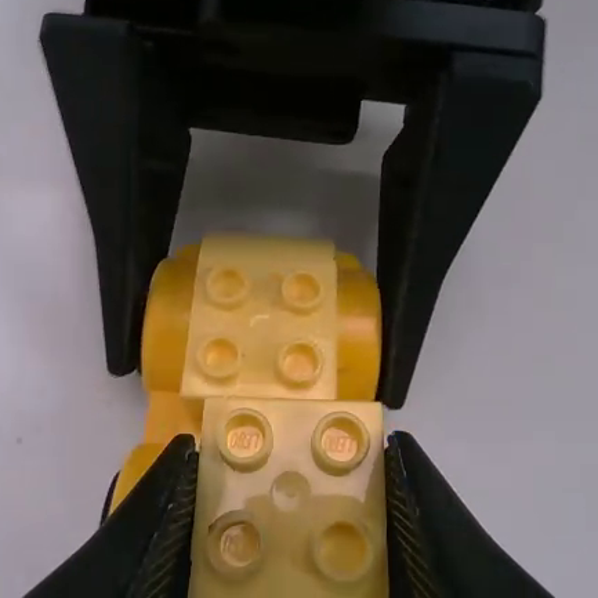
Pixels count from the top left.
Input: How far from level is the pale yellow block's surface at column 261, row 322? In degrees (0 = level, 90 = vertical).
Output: 3°.
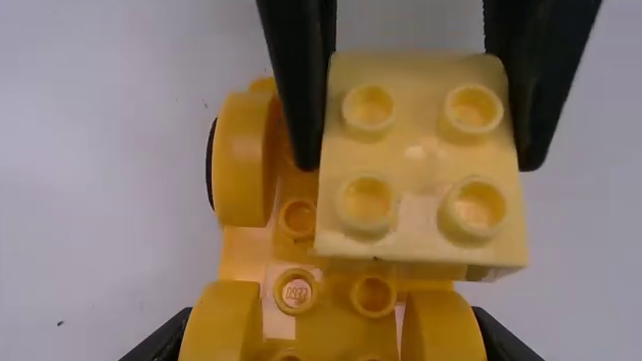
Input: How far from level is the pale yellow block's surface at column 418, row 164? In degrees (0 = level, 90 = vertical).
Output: 4°.
